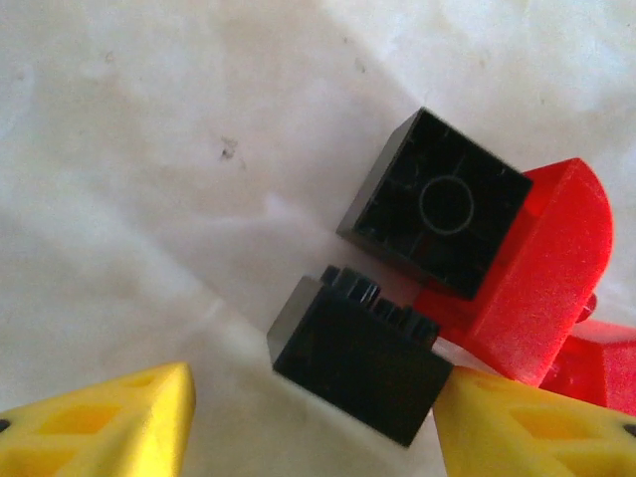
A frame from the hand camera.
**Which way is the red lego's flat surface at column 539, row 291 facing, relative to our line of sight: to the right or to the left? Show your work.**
Normal (right, down, forward): x=0.11, y=-0.07, z=-0.99
Result: To the right

